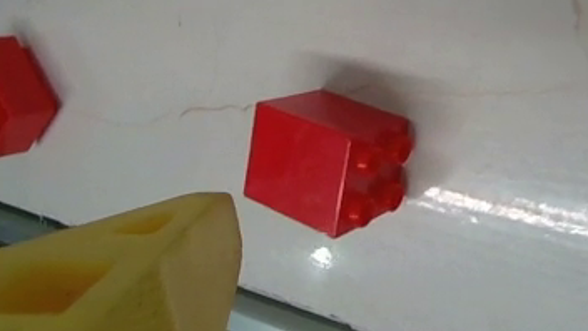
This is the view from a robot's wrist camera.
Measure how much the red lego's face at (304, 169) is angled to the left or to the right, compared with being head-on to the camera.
42 deg to the left

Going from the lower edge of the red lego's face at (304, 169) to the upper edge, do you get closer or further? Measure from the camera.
closer

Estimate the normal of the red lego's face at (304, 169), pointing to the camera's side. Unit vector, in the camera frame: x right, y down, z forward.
x=-0.66, y=0.20, z=-0.72

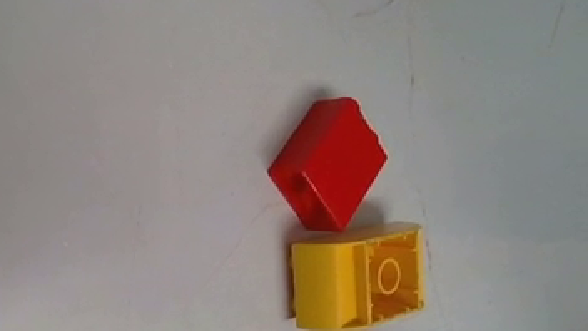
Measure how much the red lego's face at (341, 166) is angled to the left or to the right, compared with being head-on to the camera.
53 deg to the right

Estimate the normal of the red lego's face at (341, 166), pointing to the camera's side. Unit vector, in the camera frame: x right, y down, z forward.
x=0.76, y=-0.04, z=-0.65

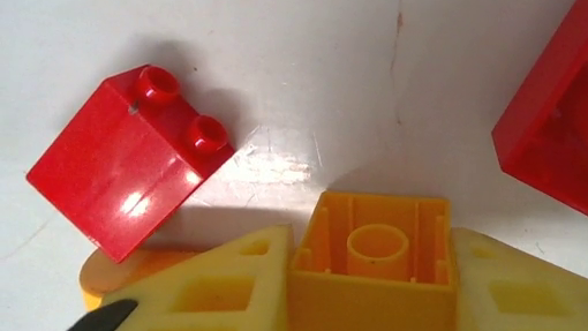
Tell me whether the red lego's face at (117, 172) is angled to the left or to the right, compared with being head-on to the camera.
to the left

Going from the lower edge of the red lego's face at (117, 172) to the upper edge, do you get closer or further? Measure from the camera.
closer

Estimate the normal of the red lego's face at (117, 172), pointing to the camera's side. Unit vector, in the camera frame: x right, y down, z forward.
x=-0.30, y=0.42, z=-0.86

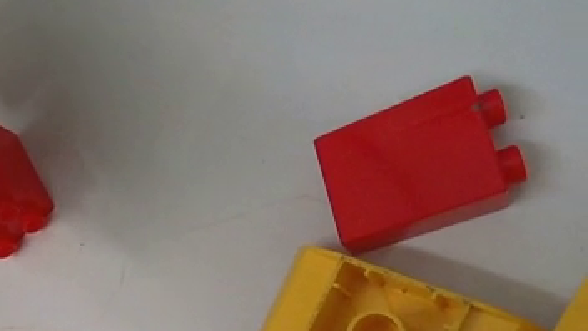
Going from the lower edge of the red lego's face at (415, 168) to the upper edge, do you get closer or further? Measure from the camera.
further

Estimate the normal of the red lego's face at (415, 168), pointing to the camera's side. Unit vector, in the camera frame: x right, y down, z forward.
x=-0.28, y=-0.33, z=-0.90

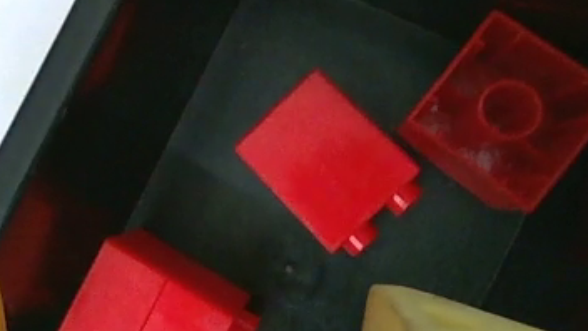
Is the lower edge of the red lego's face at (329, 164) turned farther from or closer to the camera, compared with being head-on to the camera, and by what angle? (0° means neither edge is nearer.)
3 deg closer to the camera

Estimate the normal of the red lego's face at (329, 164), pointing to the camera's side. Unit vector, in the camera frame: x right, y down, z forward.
x=-0.07, y=-0.04, z=-1.00

